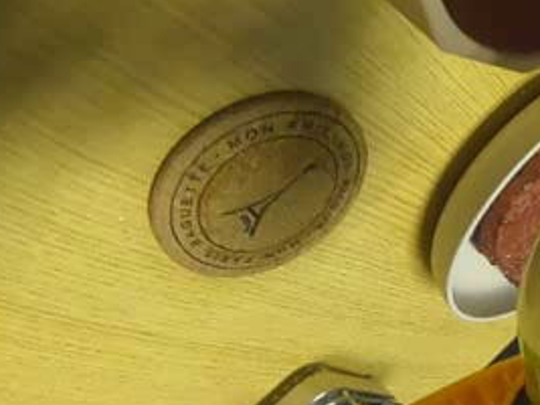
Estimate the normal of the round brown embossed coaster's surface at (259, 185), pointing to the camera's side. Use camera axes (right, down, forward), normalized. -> [0.45, 0.59, -0.67]
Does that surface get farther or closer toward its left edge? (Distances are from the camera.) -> Closer
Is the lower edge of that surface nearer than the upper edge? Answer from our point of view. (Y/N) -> N
